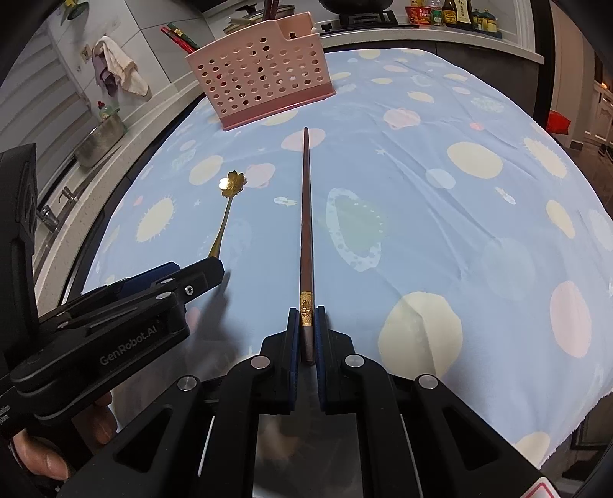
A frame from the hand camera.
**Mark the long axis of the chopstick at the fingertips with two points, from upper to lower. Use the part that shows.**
(x=306, y=127) and (x=307, y=365)

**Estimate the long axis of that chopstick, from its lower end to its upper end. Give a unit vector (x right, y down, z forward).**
(0.00, -0.80, 0.60)

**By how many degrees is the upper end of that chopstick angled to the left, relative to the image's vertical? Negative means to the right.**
0

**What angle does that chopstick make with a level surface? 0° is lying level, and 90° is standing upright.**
2 degrees

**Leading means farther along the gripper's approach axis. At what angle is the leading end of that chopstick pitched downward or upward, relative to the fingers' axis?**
40 degrees upward

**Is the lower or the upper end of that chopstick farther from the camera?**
The upper end

